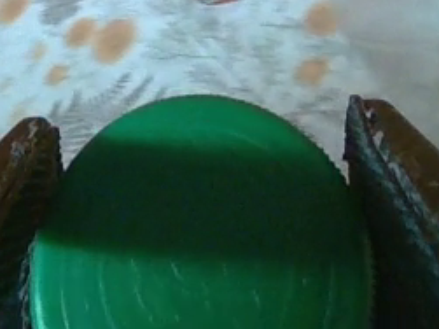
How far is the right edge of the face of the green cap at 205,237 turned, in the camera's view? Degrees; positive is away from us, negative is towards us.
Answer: -3
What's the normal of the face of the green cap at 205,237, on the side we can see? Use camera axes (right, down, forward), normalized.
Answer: x=-0.03, y=-0.19, z=-0.98
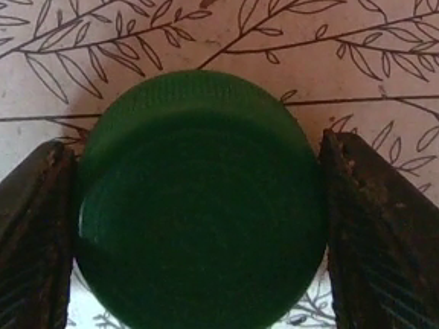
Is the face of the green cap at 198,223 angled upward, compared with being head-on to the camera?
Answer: No
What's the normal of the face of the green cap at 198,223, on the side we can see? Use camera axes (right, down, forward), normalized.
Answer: x=0.05, y=0.36, z=-0.93
